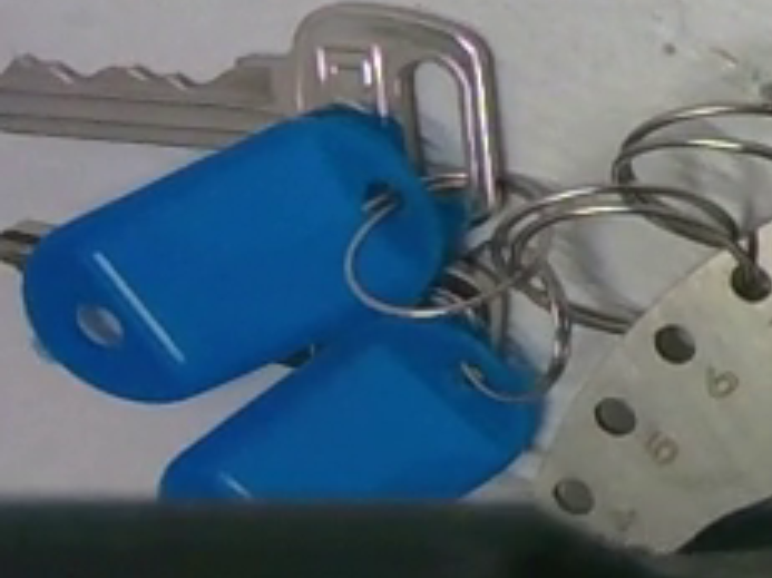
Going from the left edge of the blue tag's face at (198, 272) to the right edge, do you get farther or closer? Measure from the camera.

closer

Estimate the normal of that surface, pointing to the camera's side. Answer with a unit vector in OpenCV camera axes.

[-0.59, 0.36, -0.72]

